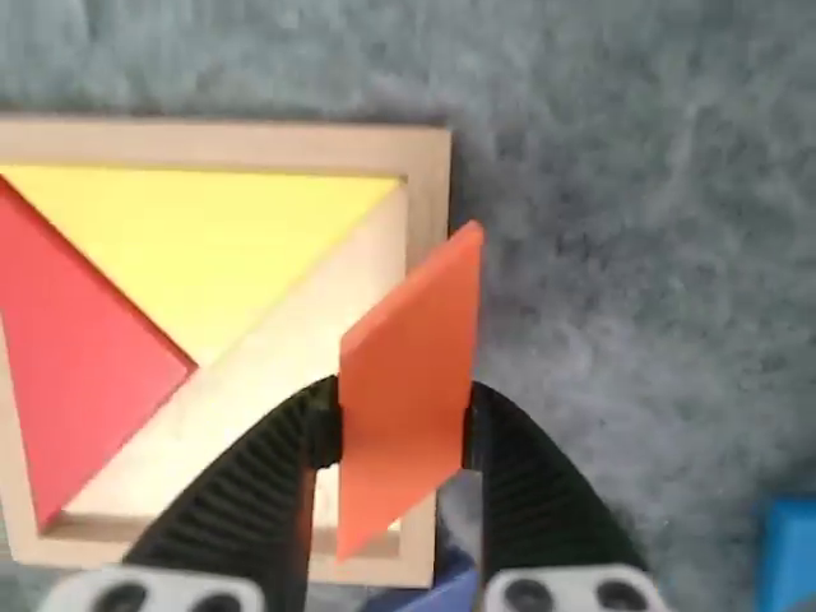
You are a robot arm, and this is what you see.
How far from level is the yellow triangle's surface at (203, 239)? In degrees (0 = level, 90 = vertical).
1 degree
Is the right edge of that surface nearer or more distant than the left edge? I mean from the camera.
nearer
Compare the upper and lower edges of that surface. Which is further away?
the lower edge
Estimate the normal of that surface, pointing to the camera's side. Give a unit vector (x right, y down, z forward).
(-0.07, 0.25, -0.96)
